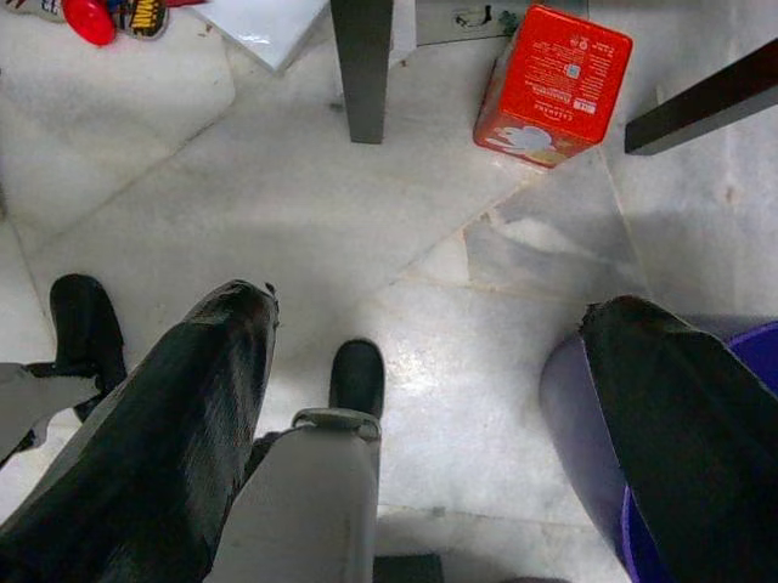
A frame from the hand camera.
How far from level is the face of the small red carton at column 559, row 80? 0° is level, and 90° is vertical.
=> 5 degrees
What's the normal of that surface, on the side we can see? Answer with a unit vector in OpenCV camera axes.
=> [0.02, 0.13, -0.99]
